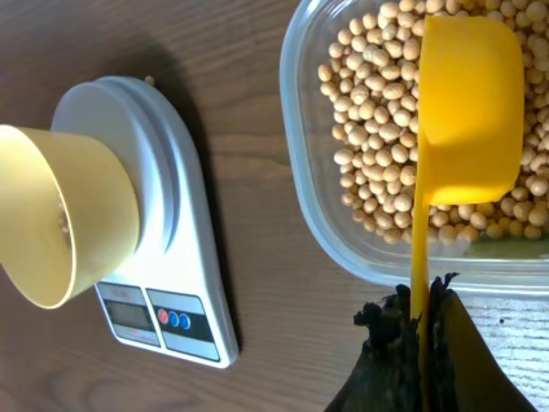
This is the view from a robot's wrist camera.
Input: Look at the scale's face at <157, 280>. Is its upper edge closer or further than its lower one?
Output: closer
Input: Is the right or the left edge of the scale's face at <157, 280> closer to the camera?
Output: right
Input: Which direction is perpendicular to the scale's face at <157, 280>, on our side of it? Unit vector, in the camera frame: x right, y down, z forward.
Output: x=-0.67, y=0.34, z=-0.66
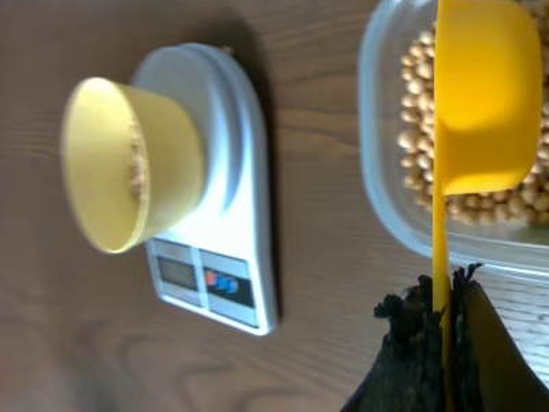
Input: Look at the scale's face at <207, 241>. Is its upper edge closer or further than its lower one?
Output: closer
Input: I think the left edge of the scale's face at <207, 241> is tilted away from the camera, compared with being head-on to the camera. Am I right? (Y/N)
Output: Y
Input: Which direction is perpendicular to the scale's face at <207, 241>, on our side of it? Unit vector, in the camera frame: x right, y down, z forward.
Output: x=-0.76, y=0.28, z=-0.59
